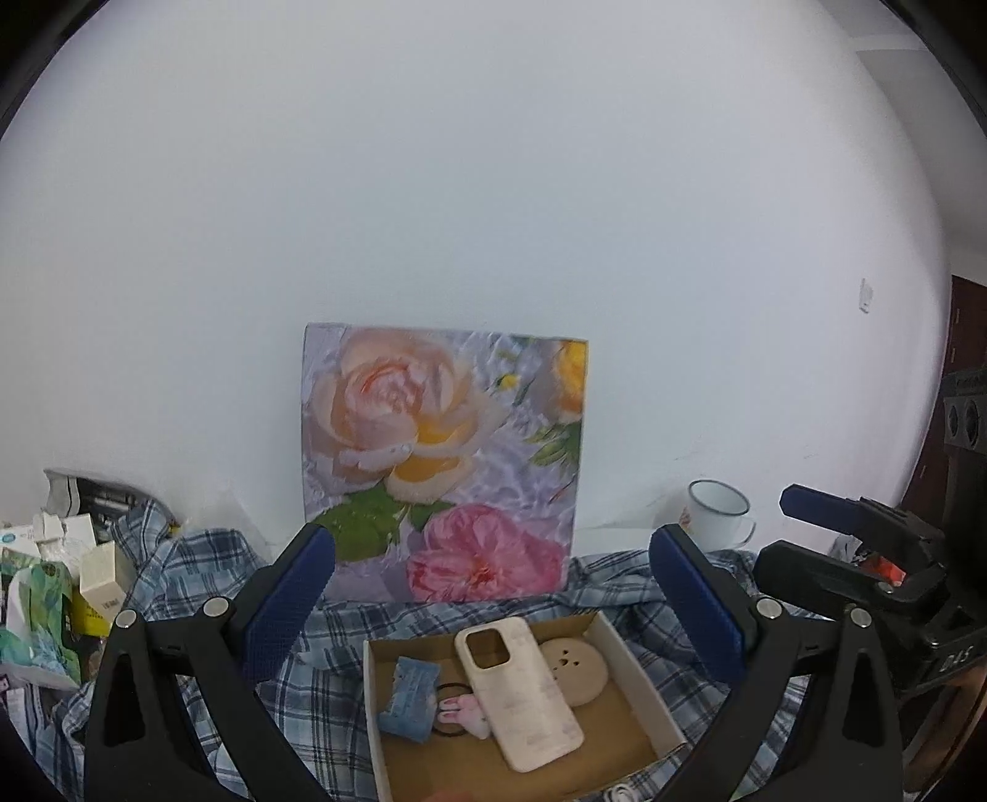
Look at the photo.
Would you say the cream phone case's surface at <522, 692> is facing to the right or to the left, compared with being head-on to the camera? right
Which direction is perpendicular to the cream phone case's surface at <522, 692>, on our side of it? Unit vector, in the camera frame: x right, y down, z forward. [0.28, -0.80, -0.54]
